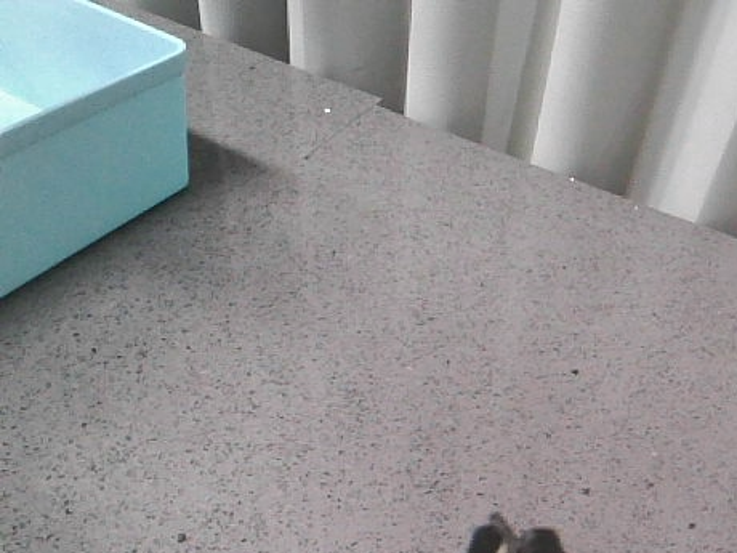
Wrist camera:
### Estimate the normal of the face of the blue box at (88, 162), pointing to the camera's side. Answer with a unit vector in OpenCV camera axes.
[0.80, 0.45, -0.39]

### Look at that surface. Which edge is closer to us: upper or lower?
upper

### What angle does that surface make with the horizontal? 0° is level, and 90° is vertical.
86°

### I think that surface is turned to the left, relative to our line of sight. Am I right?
no

